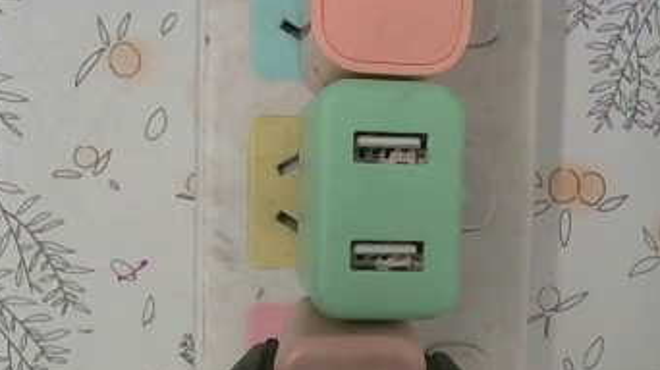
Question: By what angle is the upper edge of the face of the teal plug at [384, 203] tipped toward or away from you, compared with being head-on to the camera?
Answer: Away from me by 2°.

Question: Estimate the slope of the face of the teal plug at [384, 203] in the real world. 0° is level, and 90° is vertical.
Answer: 3°.

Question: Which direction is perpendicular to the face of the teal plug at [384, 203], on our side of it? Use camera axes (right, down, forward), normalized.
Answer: (0.06, -0.05, -1.00)

